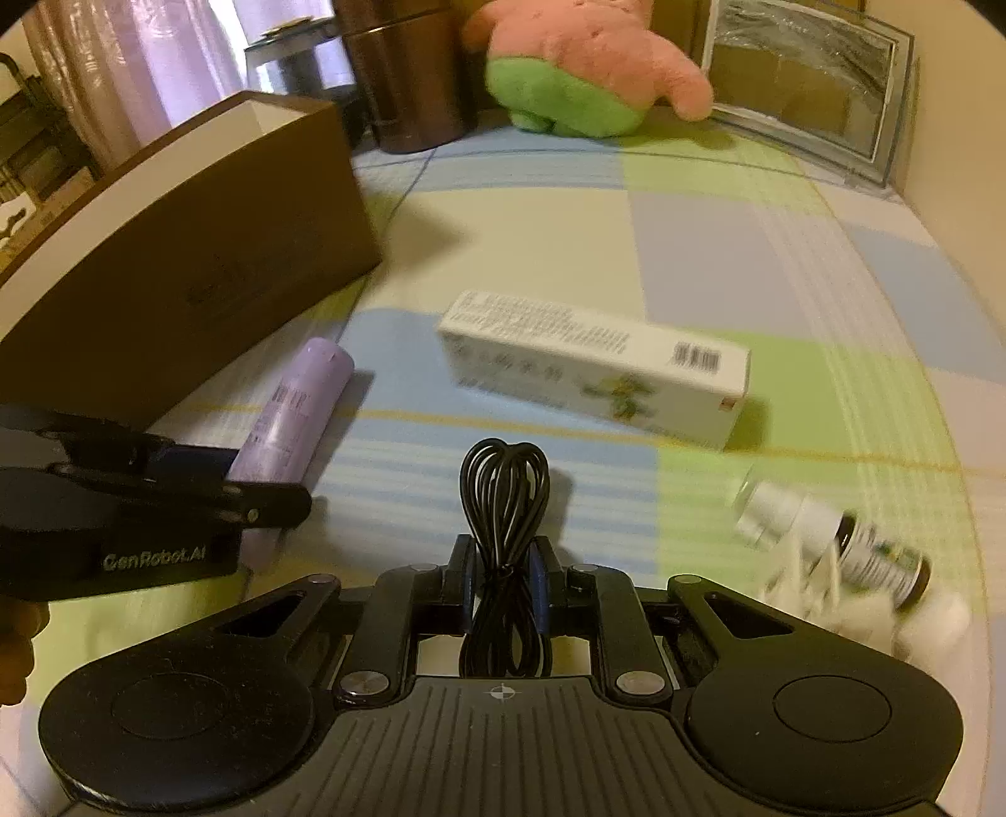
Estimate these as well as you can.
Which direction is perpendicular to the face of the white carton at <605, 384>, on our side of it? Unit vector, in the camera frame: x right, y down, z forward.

x=-0.37, y=0.74, z=-0.55

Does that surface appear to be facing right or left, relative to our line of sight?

left

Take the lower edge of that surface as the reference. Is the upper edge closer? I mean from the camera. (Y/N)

Y

